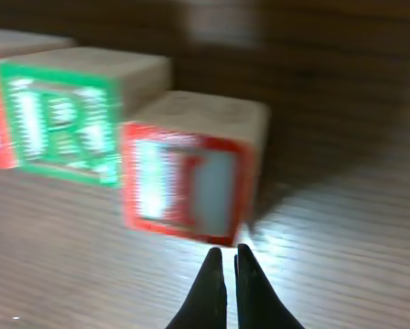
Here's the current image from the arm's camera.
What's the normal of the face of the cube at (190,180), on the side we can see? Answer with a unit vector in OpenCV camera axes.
[-0.25, 0.42, -0.87]
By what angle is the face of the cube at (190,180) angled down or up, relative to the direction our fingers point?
Down by 1°.
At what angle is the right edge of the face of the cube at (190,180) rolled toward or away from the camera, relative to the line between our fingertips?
Toward by 11°.
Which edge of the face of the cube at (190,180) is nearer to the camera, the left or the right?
Right.
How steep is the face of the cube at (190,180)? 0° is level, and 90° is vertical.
1°.
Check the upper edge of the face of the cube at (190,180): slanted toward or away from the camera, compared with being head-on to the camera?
Toward.
